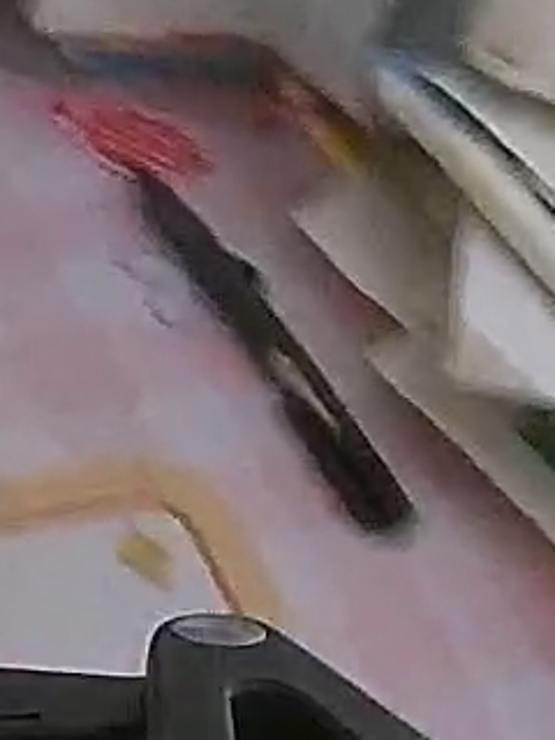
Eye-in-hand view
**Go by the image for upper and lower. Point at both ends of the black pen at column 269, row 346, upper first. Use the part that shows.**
column 131, row 163 and column 399, row 533

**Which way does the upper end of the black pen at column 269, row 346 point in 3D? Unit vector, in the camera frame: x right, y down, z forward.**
[-0.53, -0.68, 0.51]

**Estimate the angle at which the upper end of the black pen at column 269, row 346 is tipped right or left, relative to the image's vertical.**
36° left

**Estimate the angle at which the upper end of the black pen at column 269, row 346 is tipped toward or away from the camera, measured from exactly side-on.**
32° away from the camera

